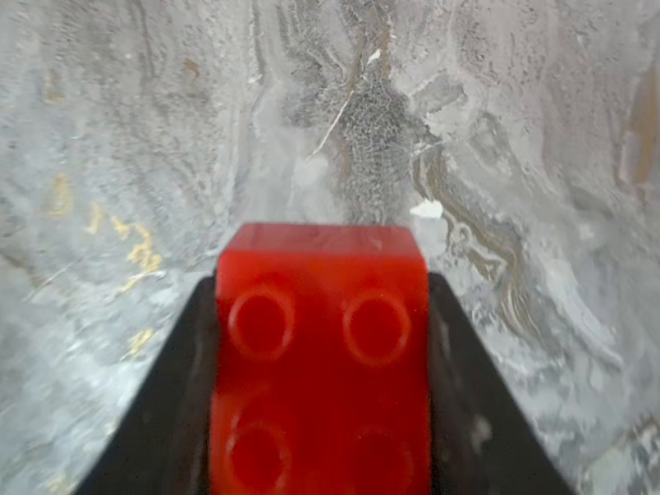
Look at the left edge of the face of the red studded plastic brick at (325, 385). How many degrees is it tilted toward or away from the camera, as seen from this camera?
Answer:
0 degrees
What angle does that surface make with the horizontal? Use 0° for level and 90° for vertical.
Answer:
7 degrees
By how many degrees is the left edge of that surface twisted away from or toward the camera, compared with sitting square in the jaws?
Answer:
1 degree toward the camera
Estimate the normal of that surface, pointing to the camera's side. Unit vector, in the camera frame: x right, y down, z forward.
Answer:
[0.02, 0.07, -1.00]
